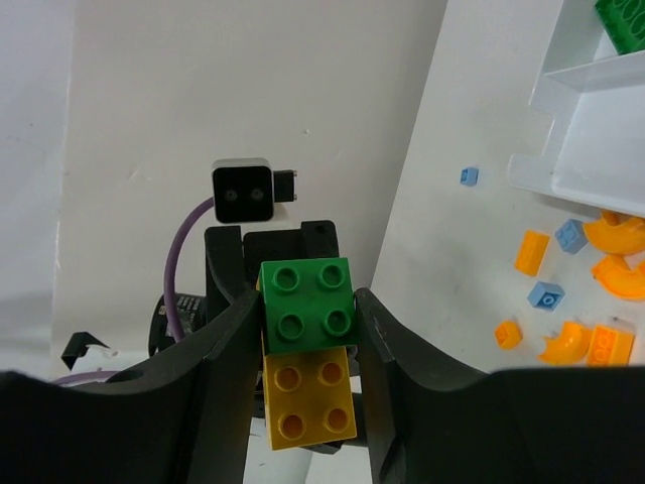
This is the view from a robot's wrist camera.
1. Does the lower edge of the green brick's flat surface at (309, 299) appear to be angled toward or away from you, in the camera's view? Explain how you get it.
Normal (right, down, forward): (0.16, -0.35, -0.92)
Result: Toward.
